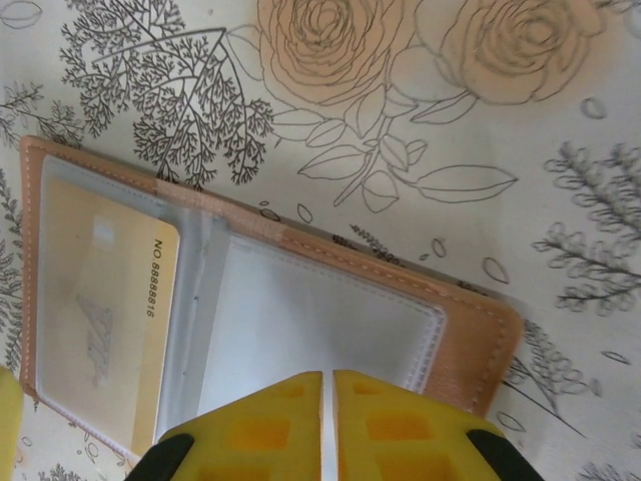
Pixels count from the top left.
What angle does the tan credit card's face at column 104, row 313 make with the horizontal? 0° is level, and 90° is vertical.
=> 1°
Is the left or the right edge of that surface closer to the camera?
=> right
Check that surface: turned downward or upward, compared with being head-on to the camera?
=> down
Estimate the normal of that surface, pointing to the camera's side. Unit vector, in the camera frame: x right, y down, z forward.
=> x=-0.40, y=0.18, z=-0.90
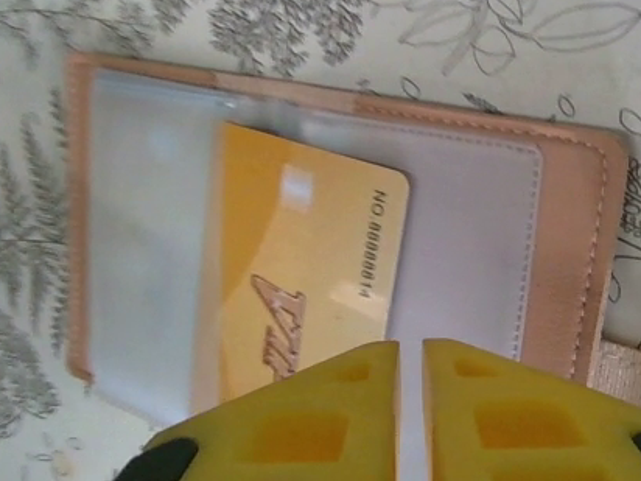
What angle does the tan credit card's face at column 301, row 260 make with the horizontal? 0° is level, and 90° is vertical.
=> 1°
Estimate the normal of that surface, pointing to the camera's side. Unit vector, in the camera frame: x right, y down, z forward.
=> x=-0.58, y=0.23, z=-0.78
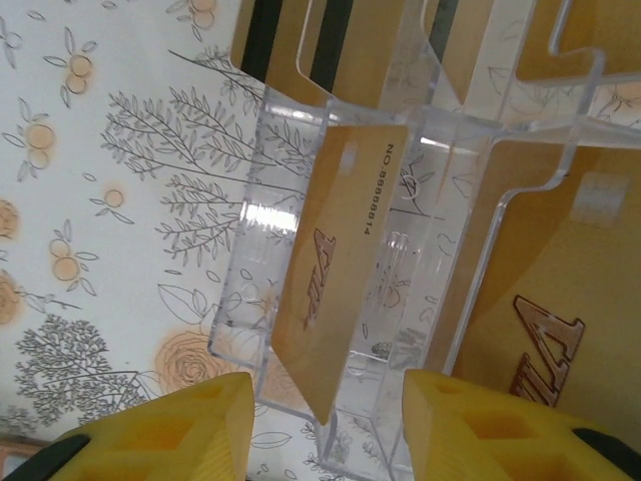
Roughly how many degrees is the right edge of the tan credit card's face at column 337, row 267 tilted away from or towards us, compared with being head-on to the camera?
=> towards by 58°
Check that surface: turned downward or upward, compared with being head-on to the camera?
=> up
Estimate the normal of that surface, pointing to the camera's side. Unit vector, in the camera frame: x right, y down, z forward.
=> x=-0.87, y=-0.15, z=-0.48
